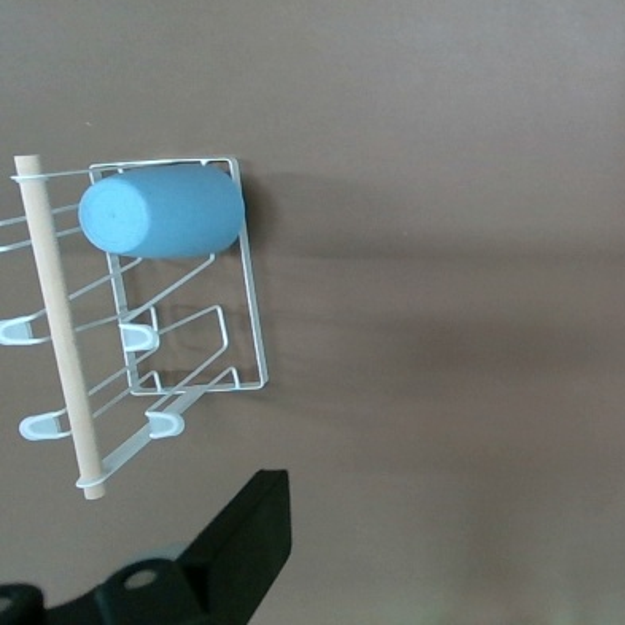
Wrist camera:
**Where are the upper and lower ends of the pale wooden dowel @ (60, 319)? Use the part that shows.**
(25, 156) and (94, 481)

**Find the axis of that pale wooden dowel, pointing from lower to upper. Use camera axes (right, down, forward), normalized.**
[-0.10, -0.94, -0.33]

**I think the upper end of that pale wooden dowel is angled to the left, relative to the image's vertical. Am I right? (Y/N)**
Y

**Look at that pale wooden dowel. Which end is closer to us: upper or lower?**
the upper end

